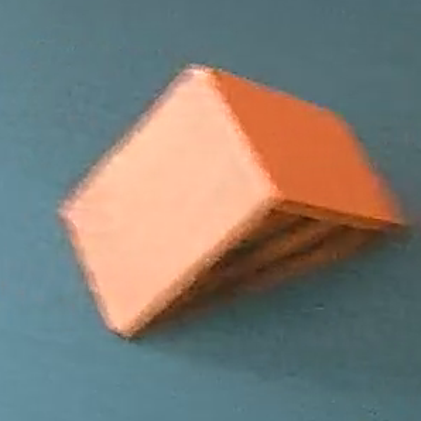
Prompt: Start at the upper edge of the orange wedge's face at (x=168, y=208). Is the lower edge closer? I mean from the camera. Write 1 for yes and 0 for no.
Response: 1

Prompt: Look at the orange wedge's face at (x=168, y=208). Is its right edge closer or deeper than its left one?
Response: closer

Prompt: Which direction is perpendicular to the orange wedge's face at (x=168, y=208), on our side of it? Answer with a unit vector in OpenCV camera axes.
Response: (-0.66, -0.14, -0.74)

